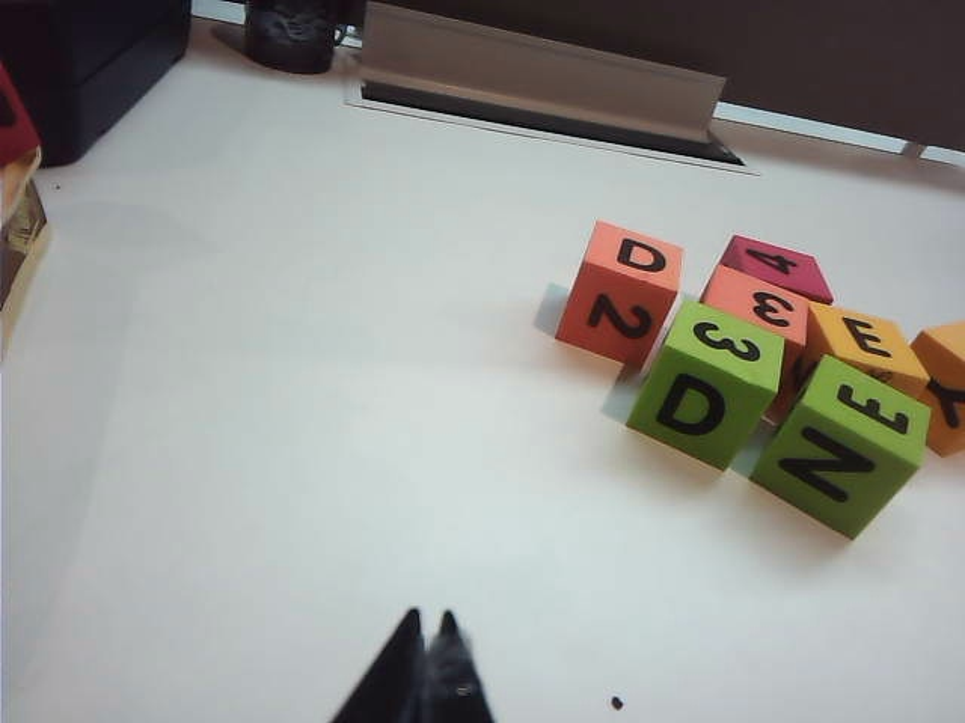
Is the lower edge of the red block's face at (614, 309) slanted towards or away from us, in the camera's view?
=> away
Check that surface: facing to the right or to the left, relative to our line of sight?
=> left
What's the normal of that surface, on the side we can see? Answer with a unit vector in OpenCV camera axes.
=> [-0.28, 0.55, -0.79]
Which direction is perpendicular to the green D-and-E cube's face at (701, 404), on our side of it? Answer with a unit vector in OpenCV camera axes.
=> [-0.40, 0.51, -0.76]
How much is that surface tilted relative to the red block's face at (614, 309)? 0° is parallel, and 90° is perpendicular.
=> 7°
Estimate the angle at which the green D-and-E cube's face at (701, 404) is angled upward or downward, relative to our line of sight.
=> down by 34°
